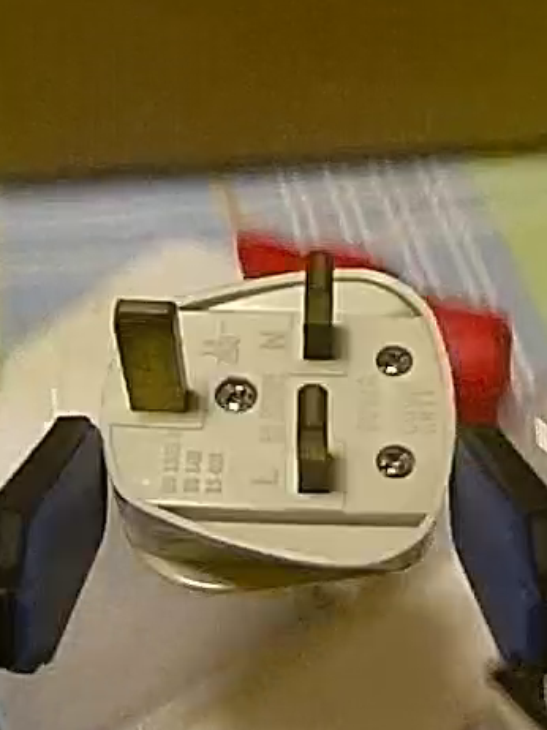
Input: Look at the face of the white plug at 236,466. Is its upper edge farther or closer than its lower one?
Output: farther
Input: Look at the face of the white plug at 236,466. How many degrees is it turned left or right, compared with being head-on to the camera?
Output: left by 3°
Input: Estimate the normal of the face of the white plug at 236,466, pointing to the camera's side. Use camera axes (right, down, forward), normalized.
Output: [-0.02, -0.45, -0.89]
